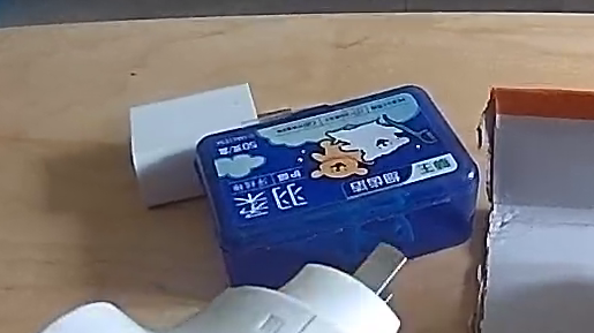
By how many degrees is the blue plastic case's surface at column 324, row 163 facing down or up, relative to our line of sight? Up by 50°.
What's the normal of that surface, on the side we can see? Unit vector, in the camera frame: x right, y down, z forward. x=-0.10, y=-0.76, z=-0.64
